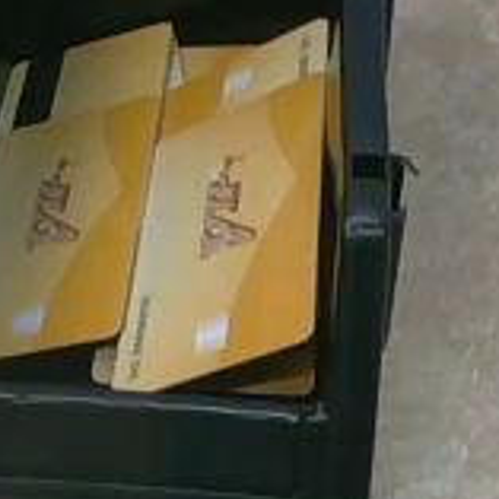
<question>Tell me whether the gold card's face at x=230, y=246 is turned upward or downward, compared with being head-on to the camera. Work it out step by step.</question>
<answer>Normal (right, down, forward): (-0.53, -0.59, -0.60)
Result: upward</answer>
